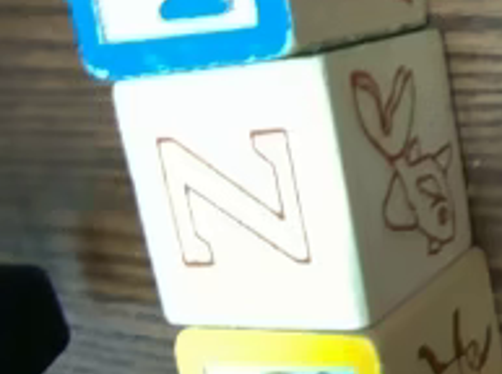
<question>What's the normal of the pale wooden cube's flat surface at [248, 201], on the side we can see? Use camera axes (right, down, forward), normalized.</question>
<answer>(-0.61, 0.26, -0.75)</answer>
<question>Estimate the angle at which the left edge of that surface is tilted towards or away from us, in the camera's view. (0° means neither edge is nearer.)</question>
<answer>Away by 39°</answer>
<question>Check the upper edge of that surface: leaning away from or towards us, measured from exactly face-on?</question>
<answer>Towards</answer>
